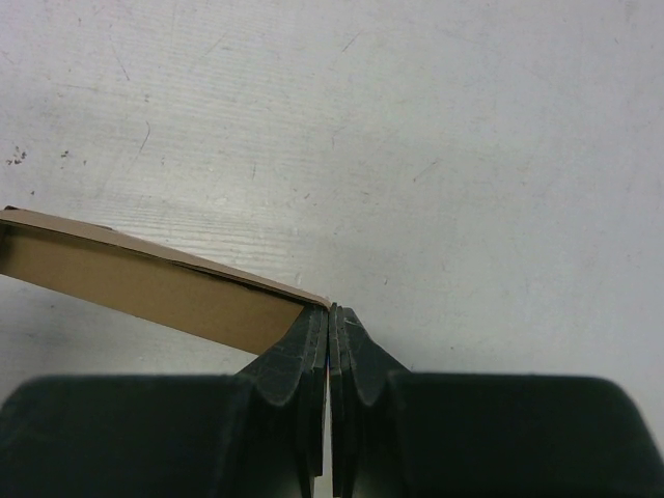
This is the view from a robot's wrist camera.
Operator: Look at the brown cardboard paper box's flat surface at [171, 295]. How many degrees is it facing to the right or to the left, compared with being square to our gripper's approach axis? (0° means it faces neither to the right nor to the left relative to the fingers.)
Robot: Left by 6°.
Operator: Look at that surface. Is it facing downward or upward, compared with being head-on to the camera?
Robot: Down.
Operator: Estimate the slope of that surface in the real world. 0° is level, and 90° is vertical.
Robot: 23°.
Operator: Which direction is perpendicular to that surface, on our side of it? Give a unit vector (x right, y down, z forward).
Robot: (-0.07, 0.22, -0.97)
